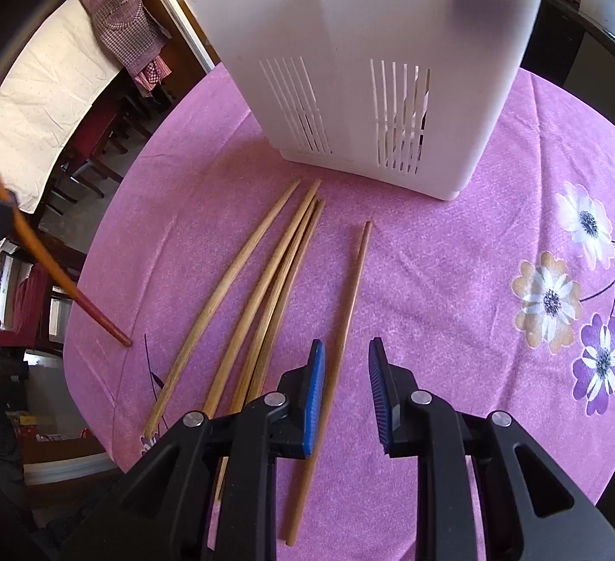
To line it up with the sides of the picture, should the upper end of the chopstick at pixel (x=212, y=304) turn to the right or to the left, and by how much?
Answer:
turn it 30° left
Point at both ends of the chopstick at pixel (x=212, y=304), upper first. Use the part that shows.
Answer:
(x=299, y=179) and (x=147, y=438)
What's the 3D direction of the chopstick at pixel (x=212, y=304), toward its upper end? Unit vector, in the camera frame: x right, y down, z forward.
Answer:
[0.56, -0.83, 0.04]
